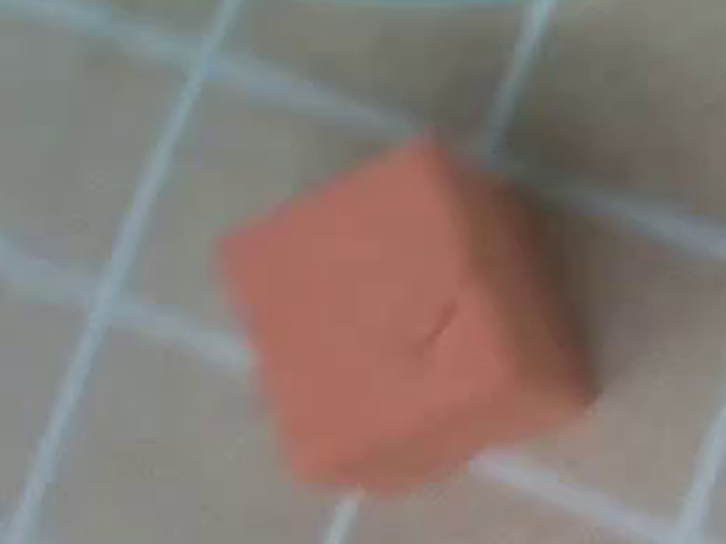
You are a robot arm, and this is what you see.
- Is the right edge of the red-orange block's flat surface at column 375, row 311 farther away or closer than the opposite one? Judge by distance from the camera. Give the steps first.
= Normal (right, down, forward): (-0.37, -0.14, -0.92)
Result: Closer
